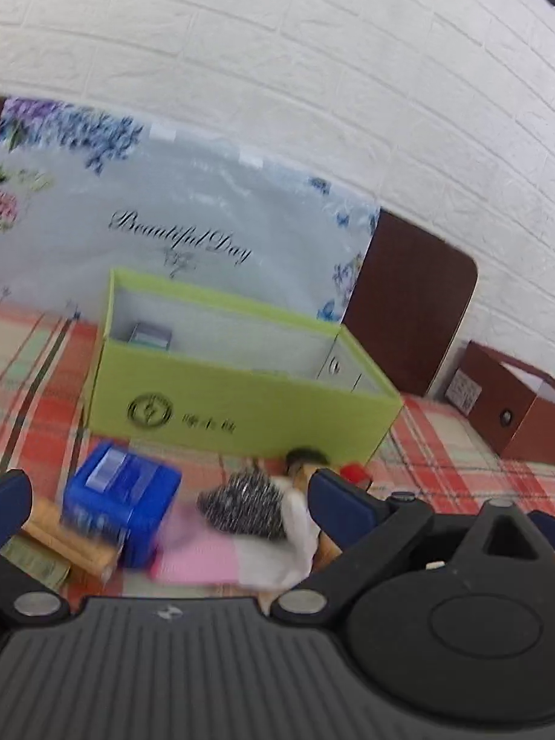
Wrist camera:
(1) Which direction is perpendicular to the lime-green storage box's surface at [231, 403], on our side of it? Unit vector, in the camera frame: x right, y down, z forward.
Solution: x=0.27, y=0.53, z=-0.81
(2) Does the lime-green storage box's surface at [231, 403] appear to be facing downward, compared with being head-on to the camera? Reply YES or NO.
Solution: YES
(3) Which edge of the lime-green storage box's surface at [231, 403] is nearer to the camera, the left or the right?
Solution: left
